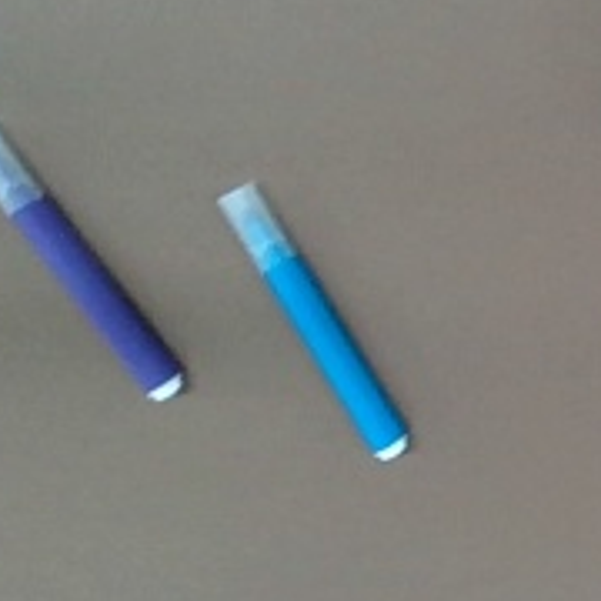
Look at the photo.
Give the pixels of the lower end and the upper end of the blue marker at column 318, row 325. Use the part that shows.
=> column 397, row 456 and column 236, row 189
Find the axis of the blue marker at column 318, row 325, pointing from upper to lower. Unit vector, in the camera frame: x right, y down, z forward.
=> [0.49, 0.86, 0.15]
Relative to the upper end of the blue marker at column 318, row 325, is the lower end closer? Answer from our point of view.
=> No
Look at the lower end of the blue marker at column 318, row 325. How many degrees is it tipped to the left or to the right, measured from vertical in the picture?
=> 31° right
